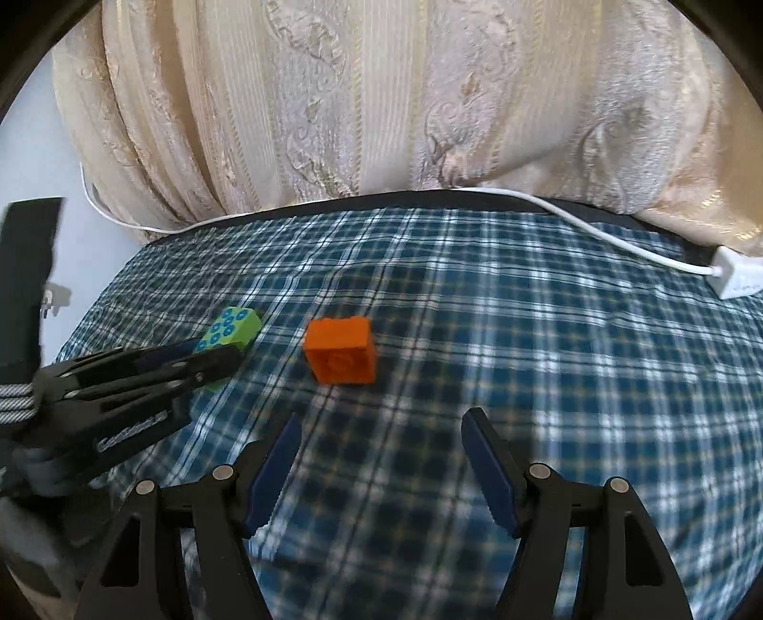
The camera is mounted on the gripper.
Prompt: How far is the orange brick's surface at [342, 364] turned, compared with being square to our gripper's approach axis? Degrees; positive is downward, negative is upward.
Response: 31

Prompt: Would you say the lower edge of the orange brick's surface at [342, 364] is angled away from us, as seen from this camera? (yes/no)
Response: Yes.

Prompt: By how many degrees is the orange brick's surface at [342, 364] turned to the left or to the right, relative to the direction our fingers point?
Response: To the left by 3 degrees.

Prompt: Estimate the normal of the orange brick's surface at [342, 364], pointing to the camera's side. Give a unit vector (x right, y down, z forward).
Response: [-0.06, 0.65, -0.76]

